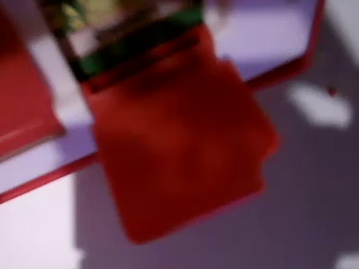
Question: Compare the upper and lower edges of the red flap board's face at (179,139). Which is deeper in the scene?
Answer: the upper edge

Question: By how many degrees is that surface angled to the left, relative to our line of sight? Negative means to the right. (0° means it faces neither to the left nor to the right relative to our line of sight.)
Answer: 14

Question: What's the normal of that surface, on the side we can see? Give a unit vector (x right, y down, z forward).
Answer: x=-0.19, y=-0.65, z=-0.74

